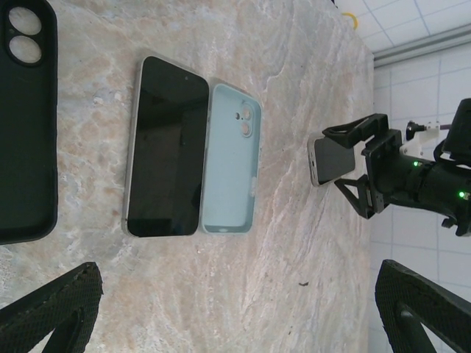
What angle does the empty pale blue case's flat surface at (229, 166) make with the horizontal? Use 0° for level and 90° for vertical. 0°.
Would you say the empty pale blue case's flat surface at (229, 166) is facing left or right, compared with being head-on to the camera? Right.
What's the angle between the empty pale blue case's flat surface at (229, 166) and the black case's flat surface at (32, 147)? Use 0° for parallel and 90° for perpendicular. 1°.
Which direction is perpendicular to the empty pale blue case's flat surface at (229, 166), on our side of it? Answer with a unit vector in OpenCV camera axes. [0.73, -0.02, -0.68]
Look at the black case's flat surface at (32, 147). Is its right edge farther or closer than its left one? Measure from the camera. Farther.
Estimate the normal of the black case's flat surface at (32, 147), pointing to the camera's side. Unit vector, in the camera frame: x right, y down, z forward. [0.72, -0.03, -0.69]
